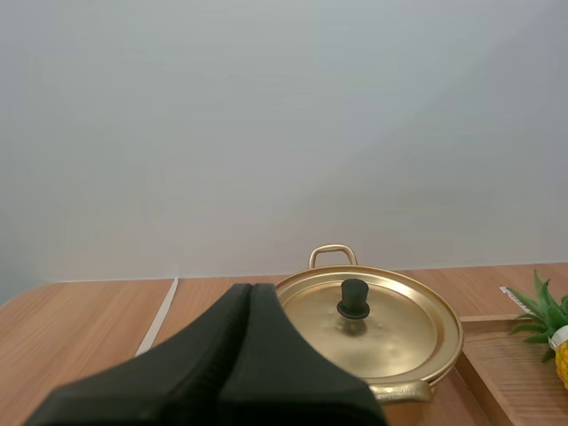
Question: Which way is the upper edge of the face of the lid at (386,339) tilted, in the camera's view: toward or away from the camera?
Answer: away

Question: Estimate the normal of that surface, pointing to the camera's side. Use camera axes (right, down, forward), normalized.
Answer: [0.00, -0.94, -0.33]

